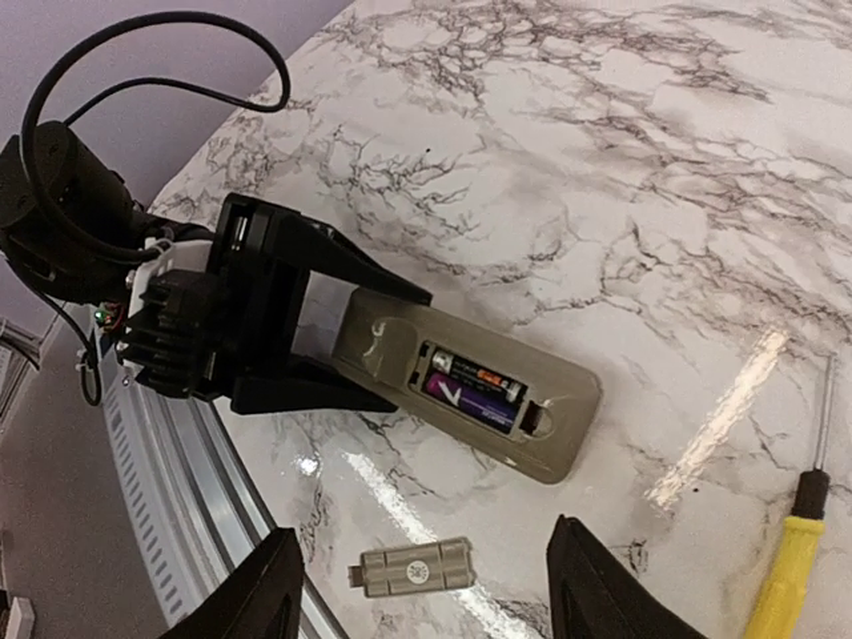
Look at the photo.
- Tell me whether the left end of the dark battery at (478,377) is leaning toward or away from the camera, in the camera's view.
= away from the camera
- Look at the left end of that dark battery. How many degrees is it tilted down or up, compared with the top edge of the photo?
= up by 24°
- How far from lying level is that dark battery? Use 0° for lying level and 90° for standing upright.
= 4°
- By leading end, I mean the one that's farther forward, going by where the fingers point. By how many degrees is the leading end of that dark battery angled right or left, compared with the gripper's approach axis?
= left by 52°
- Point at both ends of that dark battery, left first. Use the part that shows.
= (432,356) and (524,397)
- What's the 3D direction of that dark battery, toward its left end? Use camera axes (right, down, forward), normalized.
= x=-0.80, y=-0.32, z=0.51
